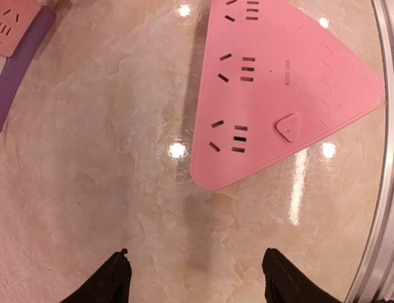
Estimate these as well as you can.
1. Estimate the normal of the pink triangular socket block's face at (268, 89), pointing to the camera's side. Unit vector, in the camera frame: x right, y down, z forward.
[-0.30, 0.03, -0.95]
